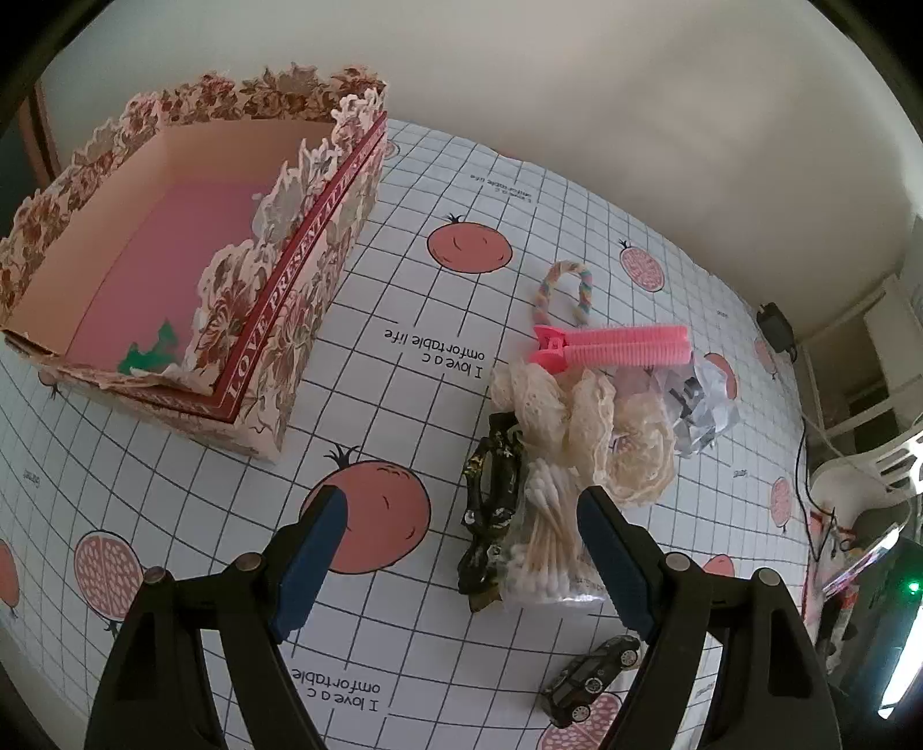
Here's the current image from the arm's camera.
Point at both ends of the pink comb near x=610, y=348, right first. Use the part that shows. x=691, y=347 and x=529, y=350
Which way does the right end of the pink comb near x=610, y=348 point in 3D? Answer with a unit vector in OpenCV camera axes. (0.90, -0.03, -0.43)
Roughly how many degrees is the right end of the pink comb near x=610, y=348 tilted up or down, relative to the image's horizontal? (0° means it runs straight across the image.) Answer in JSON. {"direction": "up", "degrees": 1}
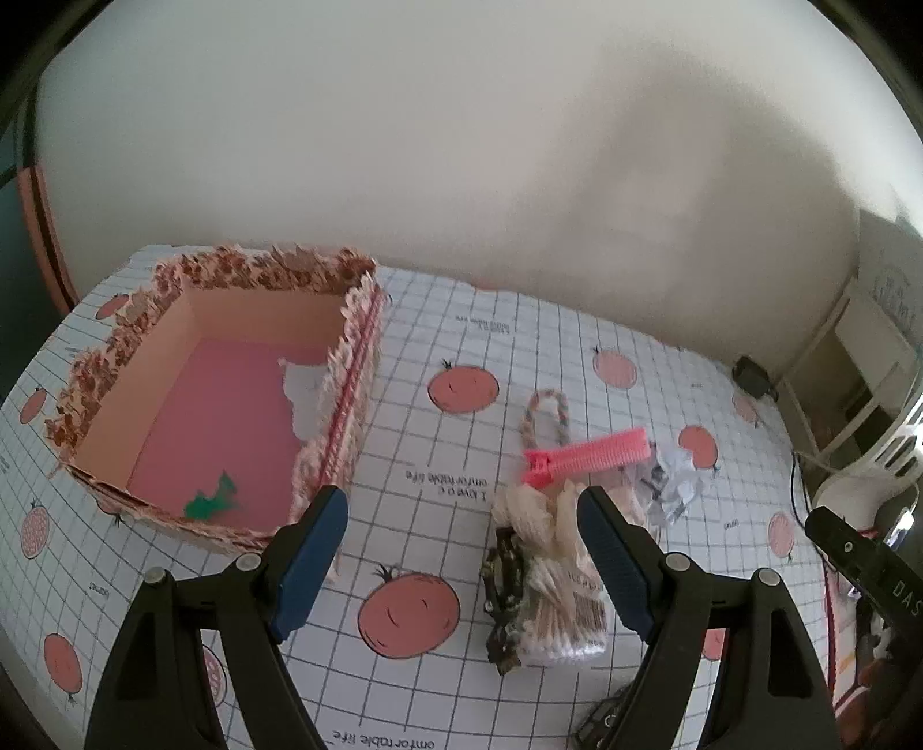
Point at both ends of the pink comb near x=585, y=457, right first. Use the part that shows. x=648, y=440 and x=521, y=473
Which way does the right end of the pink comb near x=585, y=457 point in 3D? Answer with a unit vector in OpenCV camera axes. (0.87, -0.30, -0.40)
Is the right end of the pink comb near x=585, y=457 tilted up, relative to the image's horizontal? Yes.
